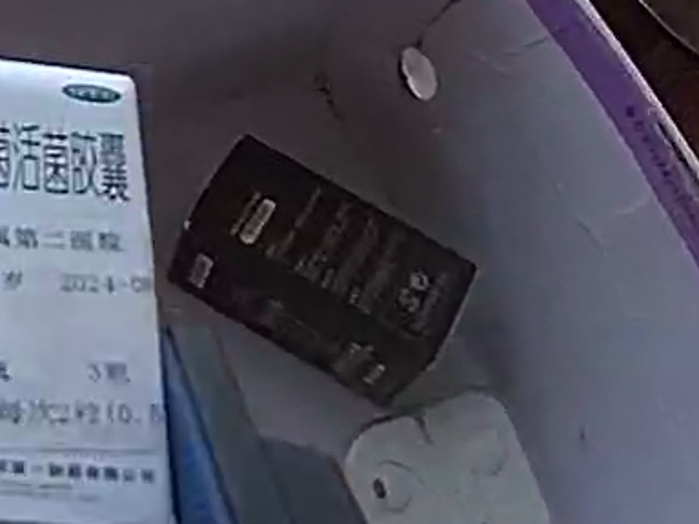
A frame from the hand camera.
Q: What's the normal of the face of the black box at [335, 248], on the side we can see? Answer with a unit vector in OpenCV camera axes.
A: [0.27, -0.43, -0.86]
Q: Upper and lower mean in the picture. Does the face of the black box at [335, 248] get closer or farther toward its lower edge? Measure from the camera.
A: Closer
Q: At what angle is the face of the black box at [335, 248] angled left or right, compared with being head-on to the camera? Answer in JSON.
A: {"direction": "right", "degrees": 17}
